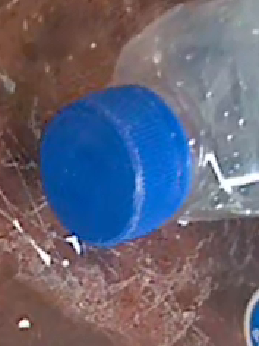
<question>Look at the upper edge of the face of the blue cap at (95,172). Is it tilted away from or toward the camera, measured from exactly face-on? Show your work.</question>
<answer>Normal (right, down, forward): x=-0.64, y=0.23, z=-0.73
Result: Toward the camera</answer>
